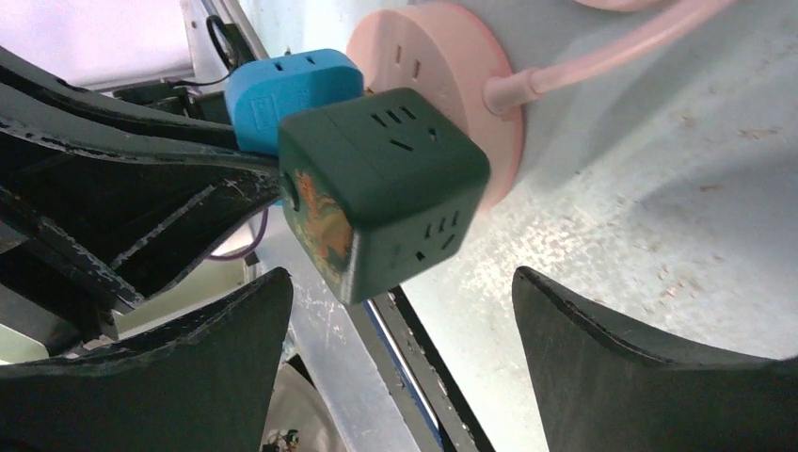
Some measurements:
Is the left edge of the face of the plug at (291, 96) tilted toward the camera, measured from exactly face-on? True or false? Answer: true
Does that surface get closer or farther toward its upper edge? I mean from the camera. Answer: closer
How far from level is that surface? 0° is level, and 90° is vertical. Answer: 82°
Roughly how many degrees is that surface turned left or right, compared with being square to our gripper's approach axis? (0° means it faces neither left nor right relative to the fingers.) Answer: 28° right
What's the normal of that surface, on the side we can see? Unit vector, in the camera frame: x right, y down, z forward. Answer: x=0.46, y=0.66, z=-0.60
